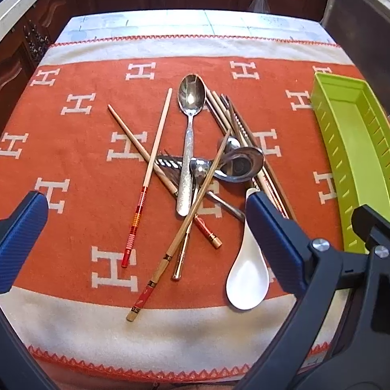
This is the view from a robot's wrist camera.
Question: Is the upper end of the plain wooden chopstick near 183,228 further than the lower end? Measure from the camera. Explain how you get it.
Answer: Ends: upper 230,129; lower 128,320
Axis, lower to upper (right, down, forward): (0.41, -0.85, 0.33)
Result: yep

